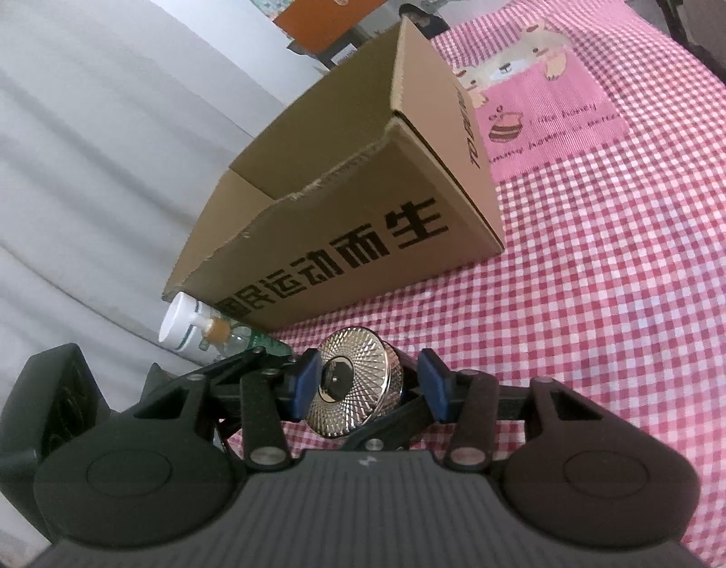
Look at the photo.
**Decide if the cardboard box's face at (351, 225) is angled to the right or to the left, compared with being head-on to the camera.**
to the left

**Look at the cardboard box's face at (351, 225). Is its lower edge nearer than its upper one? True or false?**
false

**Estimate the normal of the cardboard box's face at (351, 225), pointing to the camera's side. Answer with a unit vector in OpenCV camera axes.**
[-0.07, 0.86, -0.50]

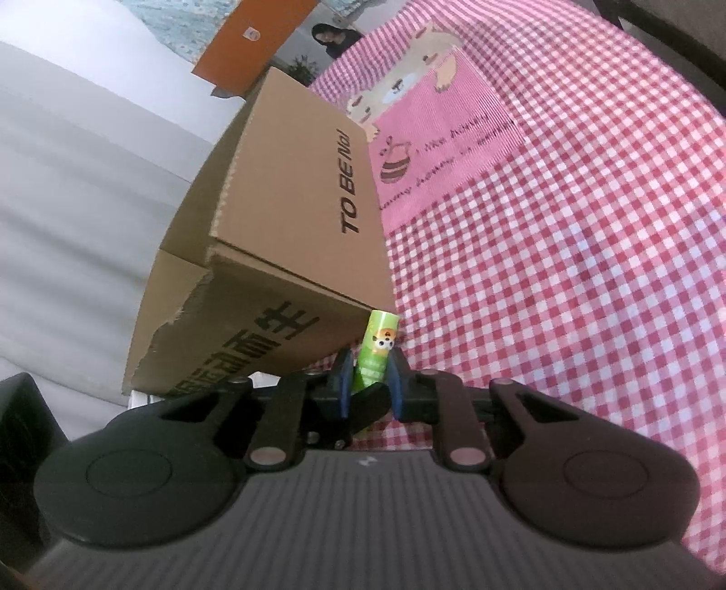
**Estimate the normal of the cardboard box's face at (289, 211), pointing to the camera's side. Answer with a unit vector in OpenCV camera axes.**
[0.68, -0.44, -0.59]

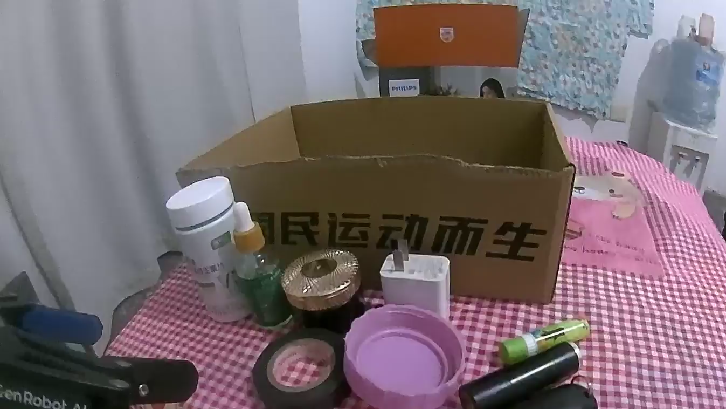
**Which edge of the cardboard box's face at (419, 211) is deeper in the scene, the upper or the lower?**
the lower edge

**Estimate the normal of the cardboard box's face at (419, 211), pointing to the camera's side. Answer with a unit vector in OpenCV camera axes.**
[-0.31, 0.48, -0.82]

